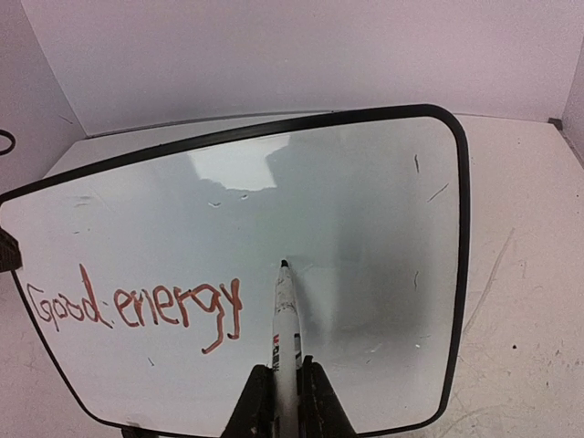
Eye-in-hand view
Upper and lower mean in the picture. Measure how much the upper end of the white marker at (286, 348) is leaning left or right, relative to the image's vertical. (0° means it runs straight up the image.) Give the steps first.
Ends: upper (286, 260); lower (287, 437)
Result: 0 degrees
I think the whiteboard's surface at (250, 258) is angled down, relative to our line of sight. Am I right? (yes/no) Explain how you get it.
Normal (right, down, forward): [-0.07, 0.27, -0.96]
Result: Yes
